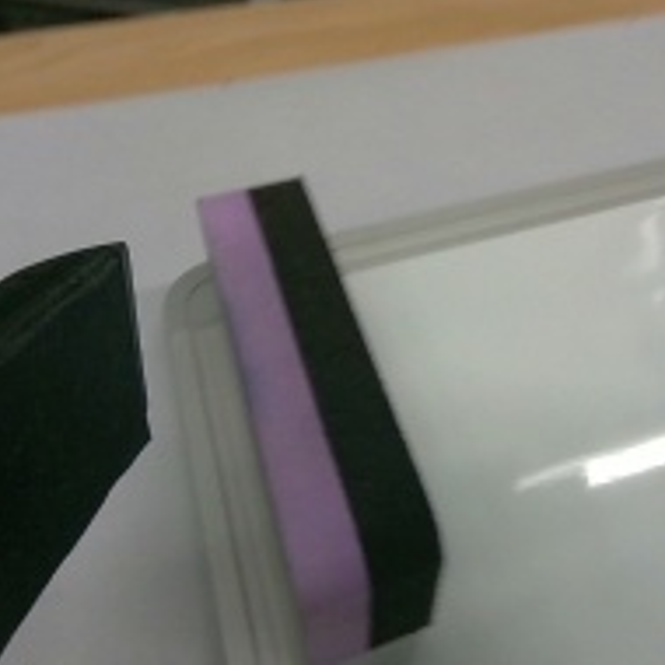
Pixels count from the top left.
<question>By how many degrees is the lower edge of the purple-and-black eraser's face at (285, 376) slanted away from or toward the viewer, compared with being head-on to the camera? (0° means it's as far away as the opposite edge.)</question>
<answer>toward the viewer by 31°</answer>
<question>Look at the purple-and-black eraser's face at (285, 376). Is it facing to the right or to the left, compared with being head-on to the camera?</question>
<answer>to the left</answer>
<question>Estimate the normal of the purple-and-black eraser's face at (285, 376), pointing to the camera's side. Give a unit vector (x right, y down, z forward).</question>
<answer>[-0.12, -0.56, -0.82]</answer>
